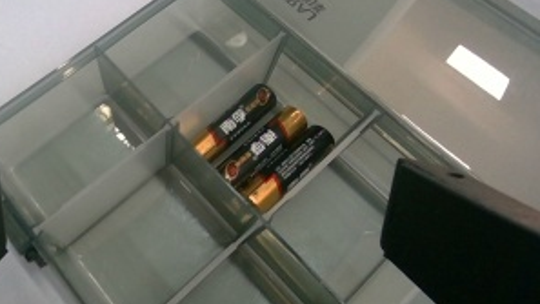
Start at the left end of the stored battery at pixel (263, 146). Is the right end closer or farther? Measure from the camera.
farther
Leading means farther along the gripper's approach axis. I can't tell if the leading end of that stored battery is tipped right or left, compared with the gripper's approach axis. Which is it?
right
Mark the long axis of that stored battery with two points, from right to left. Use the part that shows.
(302, 113) and (225, 178)
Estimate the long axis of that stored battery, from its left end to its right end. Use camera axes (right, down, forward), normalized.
x=0.69, y=-0.61, z=0.39
